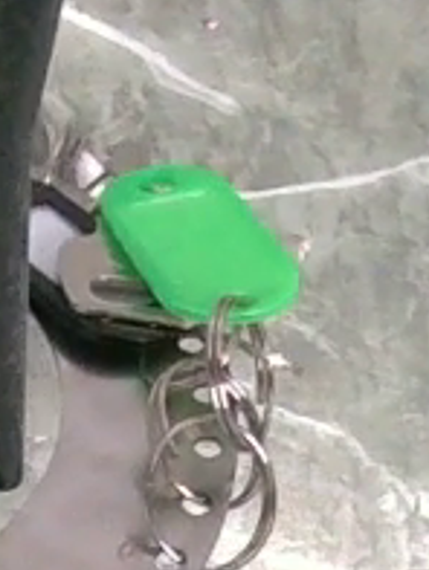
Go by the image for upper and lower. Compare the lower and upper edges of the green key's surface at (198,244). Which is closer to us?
the lower edge
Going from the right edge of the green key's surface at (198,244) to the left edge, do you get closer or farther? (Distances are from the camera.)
closer
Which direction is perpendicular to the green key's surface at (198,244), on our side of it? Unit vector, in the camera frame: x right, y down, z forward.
[0.17, -0.70, -0.70]
